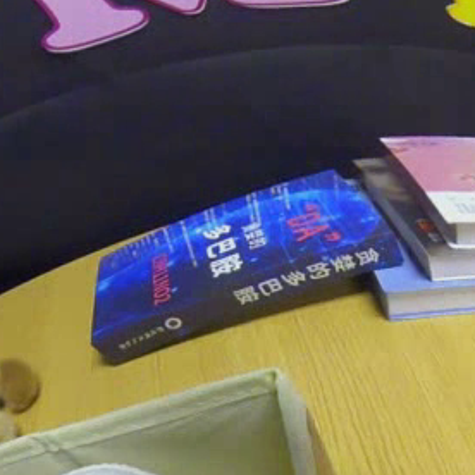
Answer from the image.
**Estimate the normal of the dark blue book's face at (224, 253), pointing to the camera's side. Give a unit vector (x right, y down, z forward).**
x=-0.43, y=-0.76, z=-0.48

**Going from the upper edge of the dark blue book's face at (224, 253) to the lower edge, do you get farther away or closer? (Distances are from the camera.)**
Closer

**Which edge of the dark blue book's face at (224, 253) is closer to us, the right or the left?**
Right

